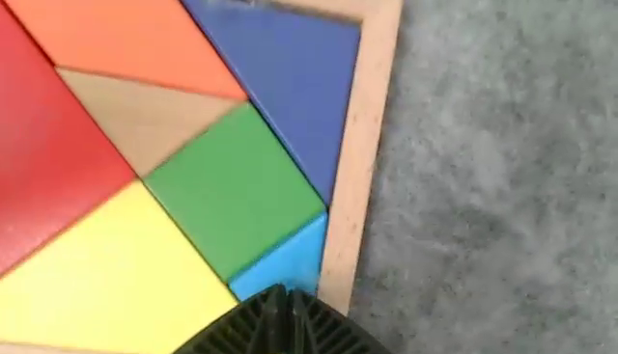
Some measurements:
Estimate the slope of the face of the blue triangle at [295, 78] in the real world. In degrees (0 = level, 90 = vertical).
2°

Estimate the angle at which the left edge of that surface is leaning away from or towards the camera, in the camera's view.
towards the camera by 1°

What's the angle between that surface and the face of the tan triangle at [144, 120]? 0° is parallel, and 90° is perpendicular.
1°

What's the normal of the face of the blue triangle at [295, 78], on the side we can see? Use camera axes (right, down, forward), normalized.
(0.04, 0.00, -1.00)

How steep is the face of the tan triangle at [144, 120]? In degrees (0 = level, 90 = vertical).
3°

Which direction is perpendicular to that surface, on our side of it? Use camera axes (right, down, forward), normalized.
(0.03, 0.00, -1.00)

